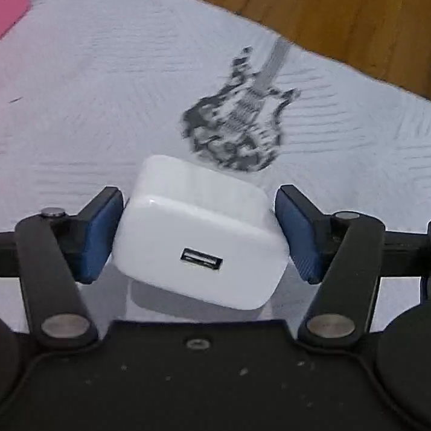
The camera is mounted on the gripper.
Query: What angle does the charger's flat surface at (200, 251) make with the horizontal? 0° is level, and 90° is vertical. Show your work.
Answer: Normal (right, down, forward): (-0.02, 0.39, -0.92)
Up: (0.02, -0.40, -0.92)
Result: 47°
